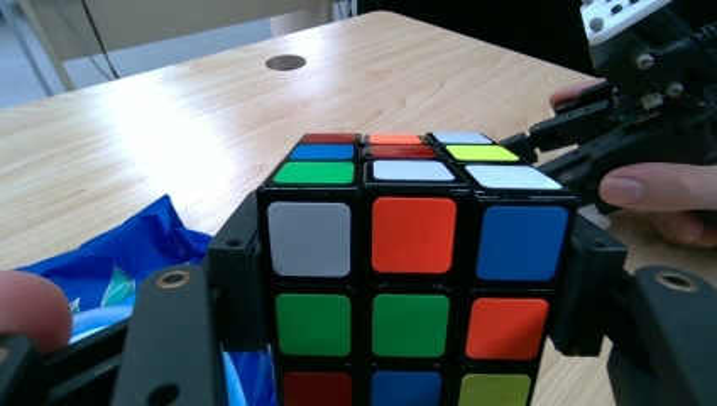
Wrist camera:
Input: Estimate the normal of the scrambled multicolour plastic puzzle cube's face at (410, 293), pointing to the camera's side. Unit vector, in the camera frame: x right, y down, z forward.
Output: (-0.04, 0.29, -0.96)
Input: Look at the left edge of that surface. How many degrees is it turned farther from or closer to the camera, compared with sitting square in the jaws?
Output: Farther by 2 degrees.
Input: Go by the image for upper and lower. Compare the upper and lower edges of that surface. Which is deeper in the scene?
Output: Lower.
